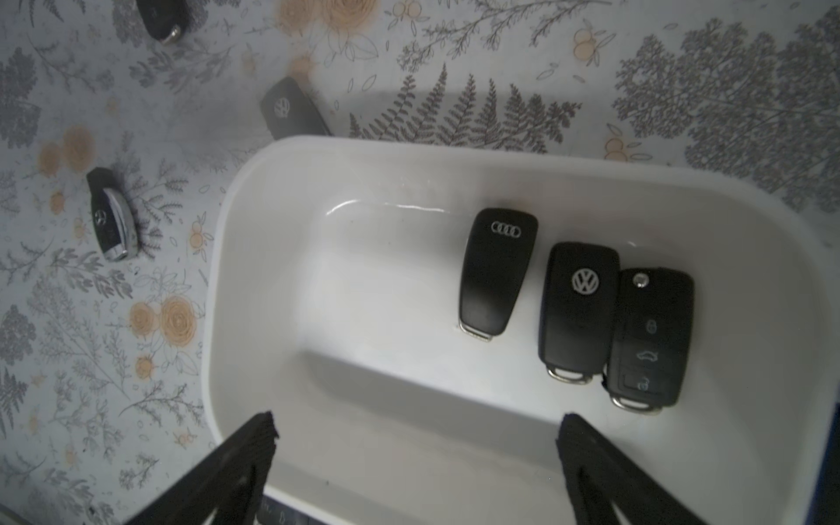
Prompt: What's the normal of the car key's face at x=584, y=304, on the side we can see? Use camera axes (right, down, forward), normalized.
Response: x=-0.18, y=0.05, z=-0.98

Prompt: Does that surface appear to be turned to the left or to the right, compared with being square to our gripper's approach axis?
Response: left

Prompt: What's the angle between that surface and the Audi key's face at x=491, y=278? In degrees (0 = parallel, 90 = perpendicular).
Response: 2 deg

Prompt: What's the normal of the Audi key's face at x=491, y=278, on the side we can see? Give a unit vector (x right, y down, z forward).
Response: x=-0.21, y=0.03, z=-0.98

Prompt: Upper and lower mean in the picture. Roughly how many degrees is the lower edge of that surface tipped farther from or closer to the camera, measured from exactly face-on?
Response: 5 deg farther

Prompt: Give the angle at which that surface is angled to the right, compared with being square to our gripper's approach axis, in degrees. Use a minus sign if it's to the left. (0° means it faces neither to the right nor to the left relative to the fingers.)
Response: -14

